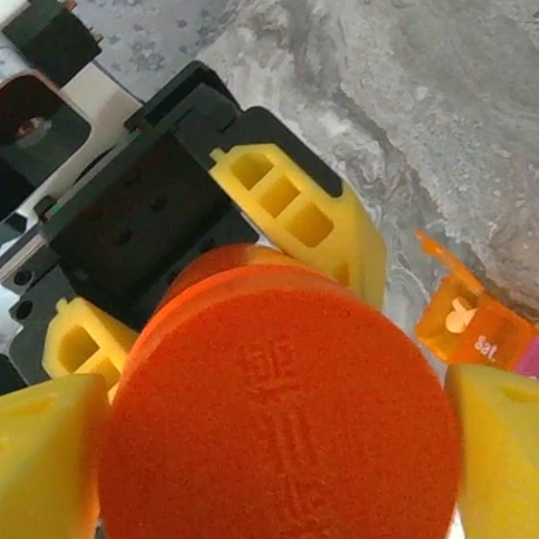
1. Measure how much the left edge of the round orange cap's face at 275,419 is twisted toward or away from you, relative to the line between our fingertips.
toward by 6°
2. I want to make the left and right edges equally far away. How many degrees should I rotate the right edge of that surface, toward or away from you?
turn it toward me by 7°
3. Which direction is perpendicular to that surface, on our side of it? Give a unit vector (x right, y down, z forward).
(0.10, 0.06, -0.99)
